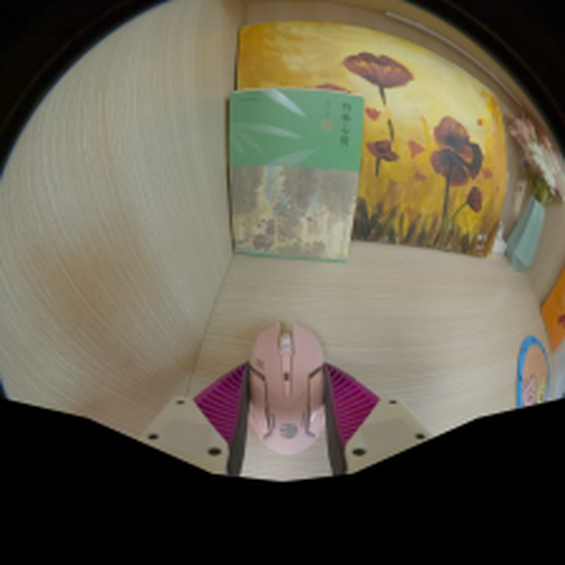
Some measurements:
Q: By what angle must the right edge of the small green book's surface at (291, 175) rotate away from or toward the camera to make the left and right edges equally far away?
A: Turn it away from the camera by 5 deg.
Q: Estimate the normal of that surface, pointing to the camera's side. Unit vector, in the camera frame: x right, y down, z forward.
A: x=-0.13, y=0.55, z=-0.83
